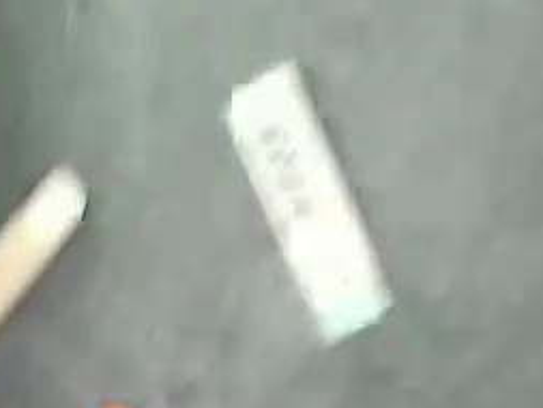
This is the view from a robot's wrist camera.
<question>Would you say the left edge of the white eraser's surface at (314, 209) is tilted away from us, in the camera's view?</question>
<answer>No</answer>
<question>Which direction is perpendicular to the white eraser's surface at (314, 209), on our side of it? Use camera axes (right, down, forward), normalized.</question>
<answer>[0.15, -0.11, -0.98]</answer>
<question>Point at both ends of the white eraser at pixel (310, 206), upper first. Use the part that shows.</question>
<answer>(258, 75) and (359, 330)</answer>
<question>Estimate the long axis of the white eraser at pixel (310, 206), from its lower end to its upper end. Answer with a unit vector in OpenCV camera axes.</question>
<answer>[-0.39, -0.92, 0.04]</answer>
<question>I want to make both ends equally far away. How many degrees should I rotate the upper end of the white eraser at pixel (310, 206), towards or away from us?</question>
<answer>Turn it towards us by 1°</answer>
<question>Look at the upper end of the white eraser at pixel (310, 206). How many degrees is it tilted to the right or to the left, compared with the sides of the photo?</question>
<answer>Left by 22°</answer>
